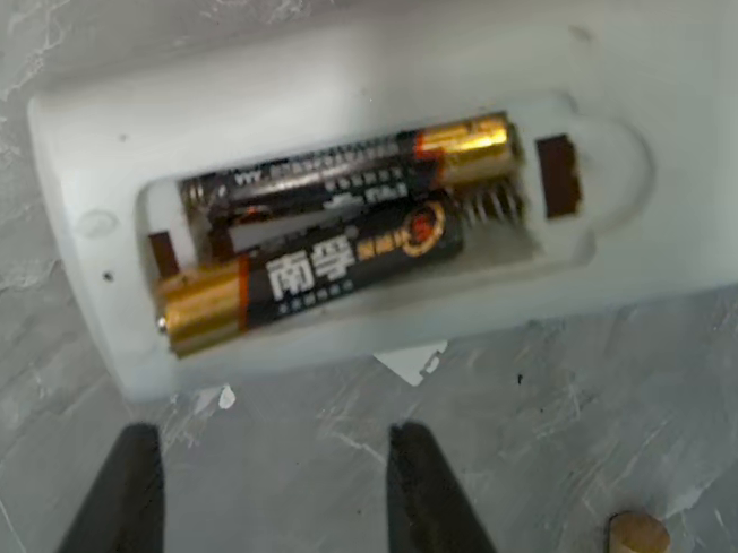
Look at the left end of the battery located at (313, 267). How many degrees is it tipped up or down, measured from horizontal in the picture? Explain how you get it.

Ends: left (157, 323); right (464, 213)
Result: 20° down

